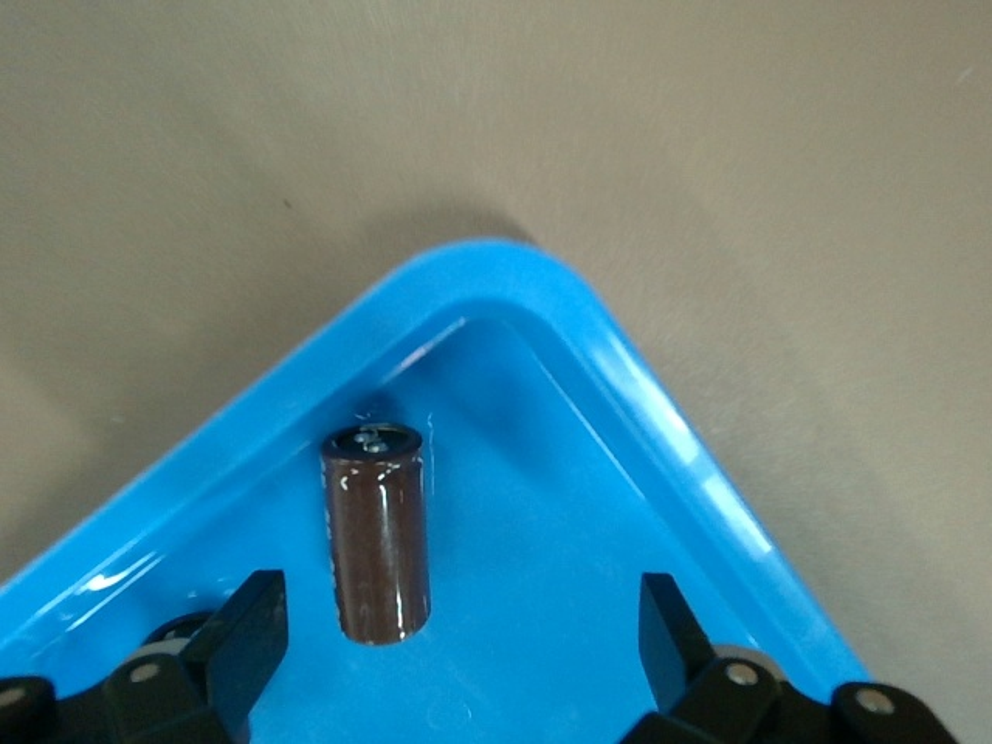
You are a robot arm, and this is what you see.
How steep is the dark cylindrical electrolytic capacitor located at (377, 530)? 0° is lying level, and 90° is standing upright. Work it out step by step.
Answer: Ends: lower (388, 643); upper (367, 424)
Axis, upper to lower (right, down, forward): [0.02, 0.96, 0.29]
Up: [0.00, 0.25, -0.97]
Result: 2°
